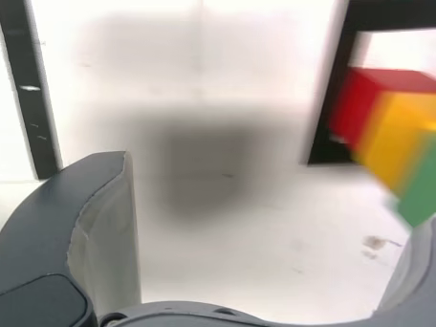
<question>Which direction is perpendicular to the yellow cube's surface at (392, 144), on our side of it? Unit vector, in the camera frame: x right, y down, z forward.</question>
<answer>x=-0.97, y=-0.03, z=-0.25</answer>
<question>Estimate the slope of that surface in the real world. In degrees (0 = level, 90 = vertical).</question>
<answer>90°</answer>
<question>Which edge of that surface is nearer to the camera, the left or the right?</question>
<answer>Right</answer>
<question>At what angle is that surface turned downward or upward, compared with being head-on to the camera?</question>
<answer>Up by 5°</answer>
